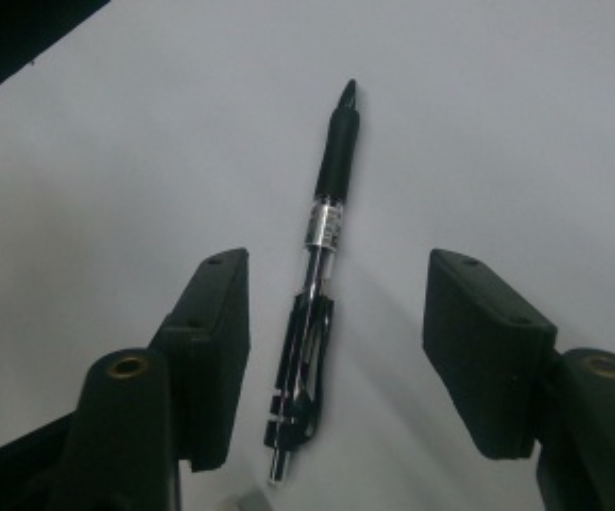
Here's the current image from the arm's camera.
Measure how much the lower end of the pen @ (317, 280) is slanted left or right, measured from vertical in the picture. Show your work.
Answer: Ends: lower (283, 486); upper (349, 81)
Result: Left by 9°.
